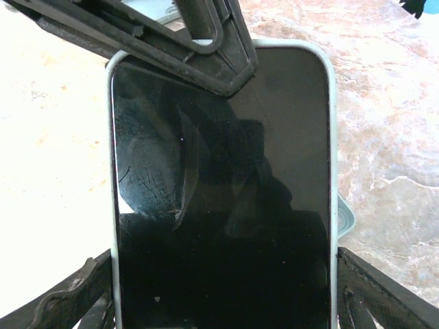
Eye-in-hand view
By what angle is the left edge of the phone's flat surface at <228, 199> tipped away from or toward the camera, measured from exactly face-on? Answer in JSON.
{"direction": "toward", "degrees": 3}

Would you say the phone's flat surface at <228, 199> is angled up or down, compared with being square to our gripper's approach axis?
Up

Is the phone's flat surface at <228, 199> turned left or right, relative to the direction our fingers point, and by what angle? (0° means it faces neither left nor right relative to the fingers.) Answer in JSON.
{"direction": "right", "degrees": 3}

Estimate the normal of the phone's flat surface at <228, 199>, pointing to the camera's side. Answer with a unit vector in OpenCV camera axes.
[0.02, 0.00, -1.00]

